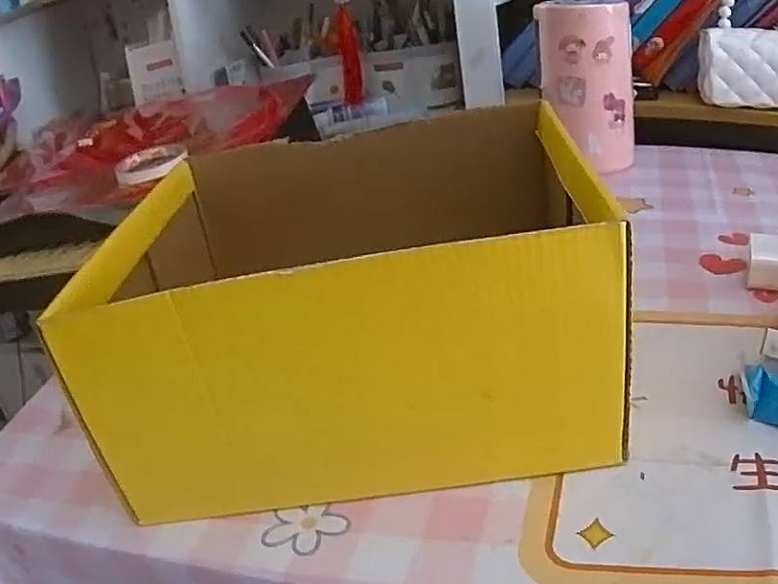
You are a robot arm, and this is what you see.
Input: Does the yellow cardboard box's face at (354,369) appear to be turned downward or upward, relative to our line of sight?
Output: Down
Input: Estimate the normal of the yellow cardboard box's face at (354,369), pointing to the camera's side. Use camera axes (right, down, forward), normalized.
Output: x=-0.03, y=0.46, z=-0.89
